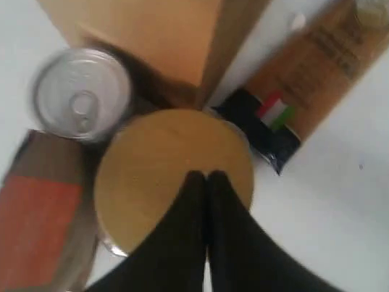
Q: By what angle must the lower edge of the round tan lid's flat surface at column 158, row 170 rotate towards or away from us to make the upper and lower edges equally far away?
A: turn it 6° away from us
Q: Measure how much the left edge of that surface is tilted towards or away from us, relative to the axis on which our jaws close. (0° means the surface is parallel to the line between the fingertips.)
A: 4° towards us
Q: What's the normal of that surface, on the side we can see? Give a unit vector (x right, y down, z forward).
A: [0.04, -0.18, -0.98]
